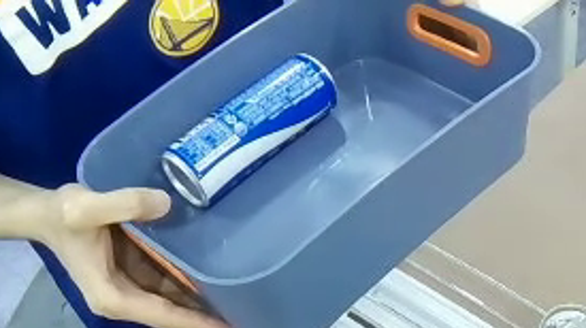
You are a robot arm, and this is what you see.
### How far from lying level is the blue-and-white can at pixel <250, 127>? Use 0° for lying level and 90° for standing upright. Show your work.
Ends: right <329, 71>; left <174, 187>
Axis, left to right (right, down, forward): [0.74, -0.59, 0.34]
Up: [-0.23, -0.66, -0.72]
Result: 2 deg

